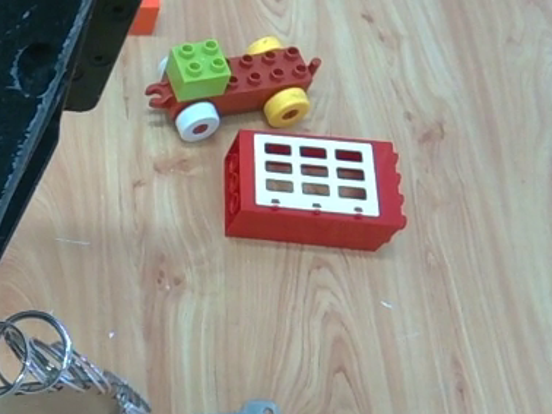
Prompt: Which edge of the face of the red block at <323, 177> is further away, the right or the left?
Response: right

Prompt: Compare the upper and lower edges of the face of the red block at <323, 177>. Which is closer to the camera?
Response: lower

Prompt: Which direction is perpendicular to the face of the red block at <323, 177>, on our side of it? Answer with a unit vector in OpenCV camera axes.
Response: x=0.35, y=-0.52, z=-0.78

